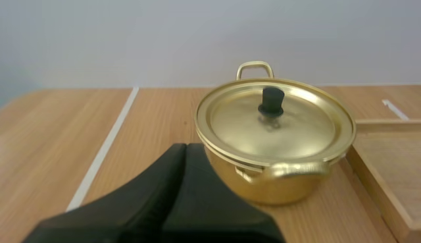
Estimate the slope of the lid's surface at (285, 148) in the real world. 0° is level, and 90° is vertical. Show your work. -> Normal (right, down, forward): [-0.05, -0.82, -0.57]
Up: [-0.02, -0.81, -0.58]
Result: 2 degrees
